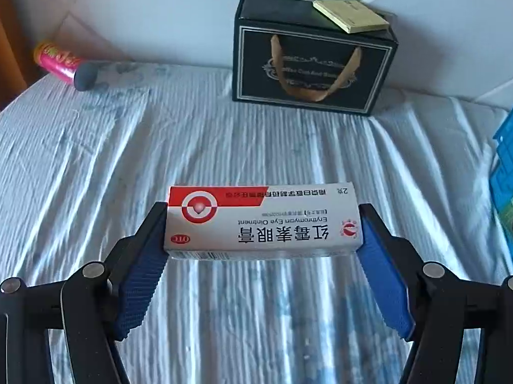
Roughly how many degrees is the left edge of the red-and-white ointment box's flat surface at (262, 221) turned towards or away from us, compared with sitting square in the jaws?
1° away from us
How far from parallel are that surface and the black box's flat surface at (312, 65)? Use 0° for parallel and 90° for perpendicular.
82°
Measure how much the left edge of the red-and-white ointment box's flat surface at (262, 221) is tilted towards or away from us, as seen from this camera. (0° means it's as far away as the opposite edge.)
1° away from us
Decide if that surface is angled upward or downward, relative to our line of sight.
upward
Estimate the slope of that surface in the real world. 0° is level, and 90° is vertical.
9°
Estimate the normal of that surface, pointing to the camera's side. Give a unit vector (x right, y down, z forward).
x=-0.02, y=-0.39, z=-0.92
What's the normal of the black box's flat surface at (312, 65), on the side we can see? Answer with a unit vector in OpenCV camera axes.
x=-0.09, y=0.86, z=-0.51
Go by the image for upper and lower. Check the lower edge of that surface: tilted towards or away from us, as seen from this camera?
away from us
